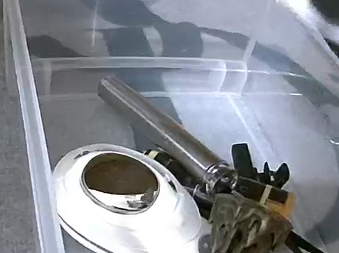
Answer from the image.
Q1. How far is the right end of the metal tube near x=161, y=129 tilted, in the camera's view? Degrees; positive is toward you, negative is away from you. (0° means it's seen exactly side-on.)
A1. 44

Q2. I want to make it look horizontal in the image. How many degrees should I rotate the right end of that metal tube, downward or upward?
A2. turn it 40° upward

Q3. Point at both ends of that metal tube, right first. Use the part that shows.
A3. x=219, y=179 and x=101, y=81

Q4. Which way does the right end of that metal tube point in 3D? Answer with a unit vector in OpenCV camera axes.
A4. [0.58, 0.47, -0.67]

